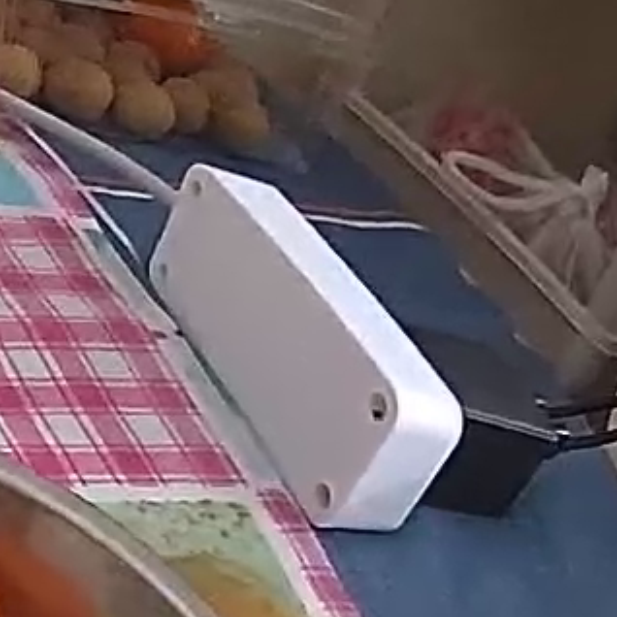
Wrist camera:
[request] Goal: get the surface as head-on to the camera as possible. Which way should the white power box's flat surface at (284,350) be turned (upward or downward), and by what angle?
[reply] Turn it 10 deg down
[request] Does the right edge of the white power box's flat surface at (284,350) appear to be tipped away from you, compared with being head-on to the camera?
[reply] No
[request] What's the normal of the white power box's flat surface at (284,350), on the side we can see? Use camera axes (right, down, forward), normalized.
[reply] (-0.70, -0.14, -0.70)
